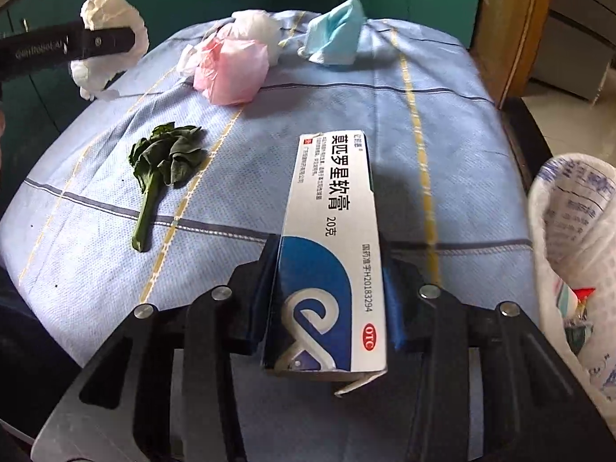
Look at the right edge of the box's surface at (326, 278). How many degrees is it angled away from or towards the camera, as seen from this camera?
7° towards
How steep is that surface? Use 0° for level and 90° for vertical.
8°
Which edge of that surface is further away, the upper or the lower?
upper
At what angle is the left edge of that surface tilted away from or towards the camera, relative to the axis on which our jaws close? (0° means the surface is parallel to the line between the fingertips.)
6° away
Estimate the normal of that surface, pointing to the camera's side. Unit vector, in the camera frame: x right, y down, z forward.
(-0.15, -0.59, -0.79)
